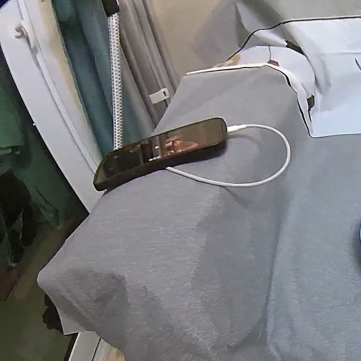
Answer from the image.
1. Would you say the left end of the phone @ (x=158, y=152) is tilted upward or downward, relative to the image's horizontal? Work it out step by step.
Ends: left (x=92, y=179); right (x=227, y=131)
Result: down
